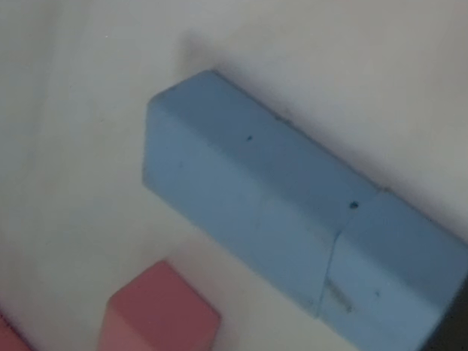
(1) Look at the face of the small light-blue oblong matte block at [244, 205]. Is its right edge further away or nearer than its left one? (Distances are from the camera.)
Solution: nearer
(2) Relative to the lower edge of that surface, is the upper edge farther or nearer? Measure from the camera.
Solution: nearer
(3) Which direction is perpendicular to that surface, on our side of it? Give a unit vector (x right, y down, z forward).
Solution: x=-0.71, y=0.48, z=-0.52
